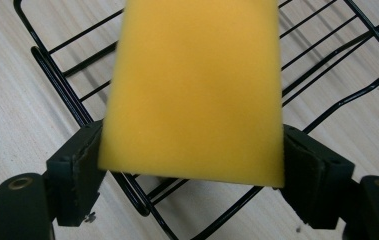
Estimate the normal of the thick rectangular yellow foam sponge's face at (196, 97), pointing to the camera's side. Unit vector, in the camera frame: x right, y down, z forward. [0.07, -0.09, -0.99]
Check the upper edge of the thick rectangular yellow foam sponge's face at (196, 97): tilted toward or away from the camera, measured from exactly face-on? away from the camera
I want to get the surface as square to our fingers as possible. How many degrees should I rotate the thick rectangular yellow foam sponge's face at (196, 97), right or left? turn it 2 degrees right
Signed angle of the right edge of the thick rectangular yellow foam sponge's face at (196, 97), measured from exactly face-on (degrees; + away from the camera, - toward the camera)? 6
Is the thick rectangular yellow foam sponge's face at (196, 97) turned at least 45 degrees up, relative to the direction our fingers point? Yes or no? no
